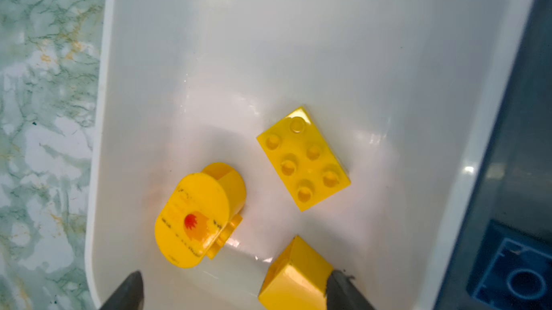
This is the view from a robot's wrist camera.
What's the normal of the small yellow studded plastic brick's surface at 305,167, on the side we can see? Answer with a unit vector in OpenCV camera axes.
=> [-0.21, 0.20, -0.96]
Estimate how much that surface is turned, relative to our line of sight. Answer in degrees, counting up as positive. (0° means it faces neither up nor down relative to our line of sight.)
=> -14
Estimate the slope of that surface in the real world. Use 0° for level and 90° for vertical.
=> 2 deg
